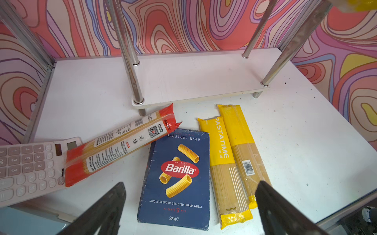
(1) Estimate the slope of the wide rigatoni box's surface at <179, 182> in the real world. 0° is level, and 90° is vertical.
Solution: 3 degrees
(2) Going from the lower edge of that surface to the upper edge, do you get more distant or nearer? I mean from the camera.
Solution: more distant
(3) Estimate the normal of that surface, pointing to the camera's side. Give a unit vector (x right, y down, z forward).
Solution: [0.15, -0.56, -0.81]
